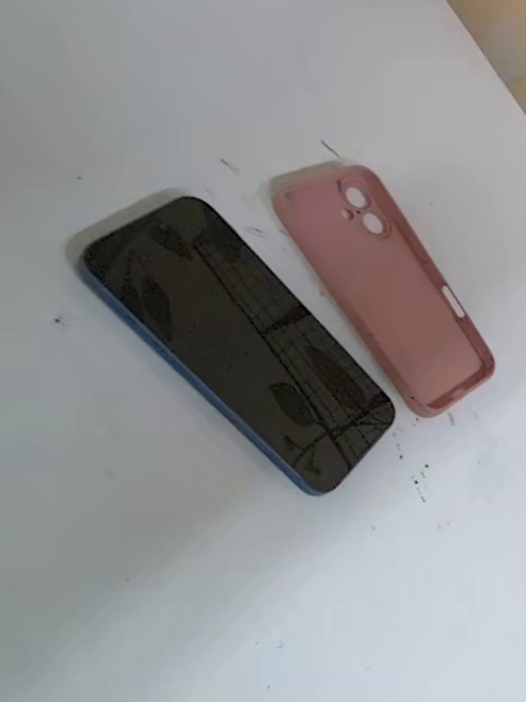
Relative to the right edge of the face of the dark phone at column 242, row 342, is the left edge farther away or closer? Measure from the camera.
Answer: closer
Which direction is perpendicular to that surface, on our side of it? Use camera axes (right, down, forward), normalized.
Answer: (0.39, -0.40, -0.83)
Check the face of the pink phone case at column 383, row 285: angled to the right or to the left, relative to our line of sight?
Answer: to the right
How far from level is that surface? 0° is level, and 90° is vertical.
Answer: 1 degree
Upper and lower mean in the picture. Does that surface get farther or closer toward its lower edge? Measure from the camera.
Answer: closer
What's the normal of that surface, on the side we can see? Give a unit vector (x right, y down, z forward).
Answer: (0.40, -0.43, -0.81)
